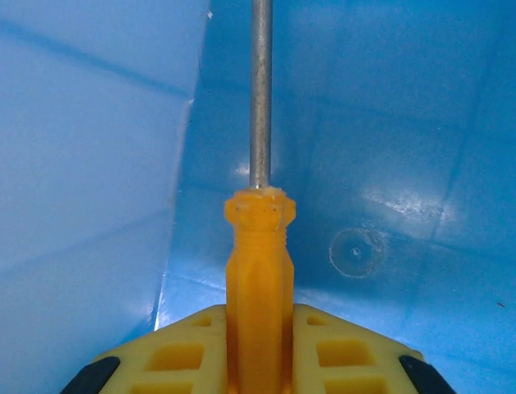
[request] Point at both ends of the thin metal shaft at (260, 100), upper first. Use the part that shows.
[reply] (262, 0) and (259, 187)
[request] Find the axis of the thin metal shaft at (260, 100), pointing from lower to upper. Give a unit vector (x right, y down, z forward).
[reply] [0.02, -1.00, -0.02]
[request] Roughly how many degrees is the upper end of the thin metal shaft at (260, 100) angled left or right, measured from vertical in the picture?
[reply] 1° right
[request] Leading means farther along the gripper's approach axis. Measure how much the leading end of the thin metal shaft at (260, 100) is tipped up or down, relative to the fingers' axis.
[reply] 66° up
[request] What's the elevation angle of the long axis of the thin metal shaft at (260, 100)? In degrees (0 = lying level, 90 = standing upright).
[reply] 8°
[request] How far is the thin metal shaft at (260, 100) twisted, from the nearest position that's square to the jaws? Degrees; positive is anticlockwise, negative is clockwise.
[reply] -2
